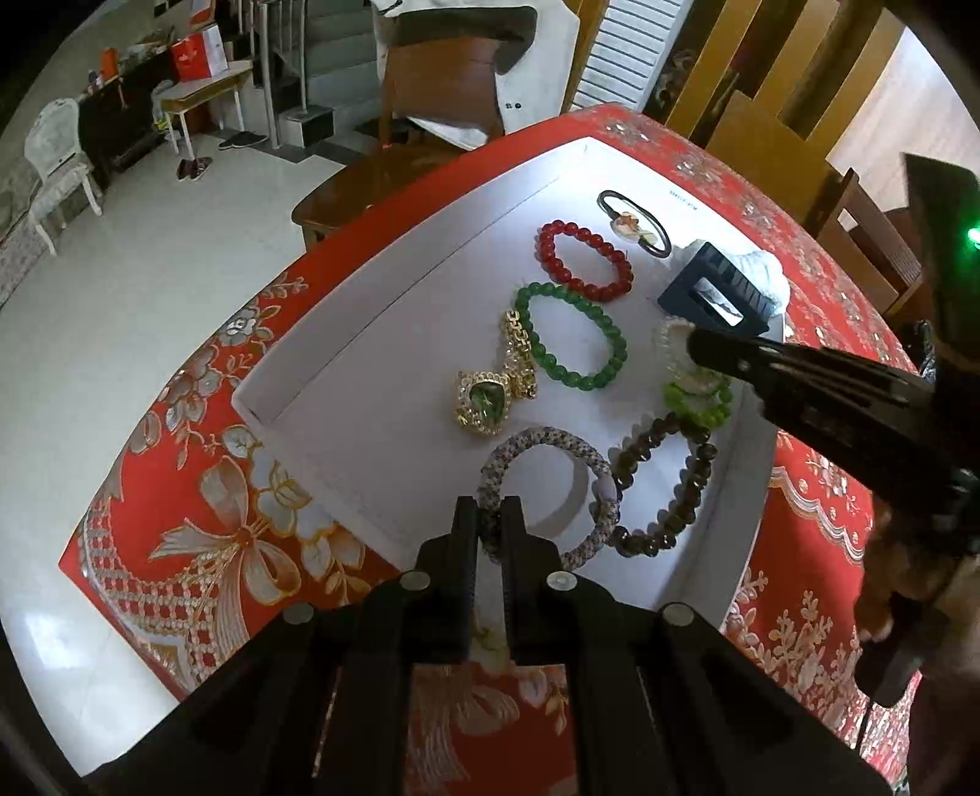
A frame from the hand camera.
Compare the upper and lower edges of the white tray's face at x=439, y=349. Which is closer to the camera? lower
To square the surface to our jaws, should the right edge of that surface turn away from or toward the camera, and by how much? turn it 9 deg toward the camera
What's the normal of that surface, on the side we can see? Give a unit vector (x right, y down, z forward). (0.16, -0.44, -0.88)
